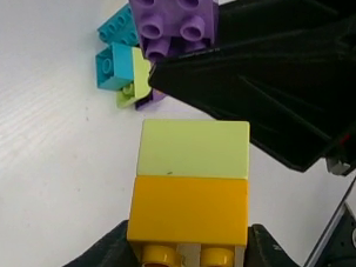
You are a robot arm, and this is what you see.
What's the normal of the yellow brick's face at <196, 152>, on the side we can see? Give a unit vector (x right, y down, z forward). (-0.09, -0.54, -0.84)
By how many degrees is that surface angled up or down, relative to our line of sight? up by 30 degrees
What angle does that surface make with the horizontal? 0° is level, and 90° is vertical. 45 degrees
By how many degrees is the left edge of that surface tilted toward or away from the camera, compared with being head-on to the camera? away by 4 degrees
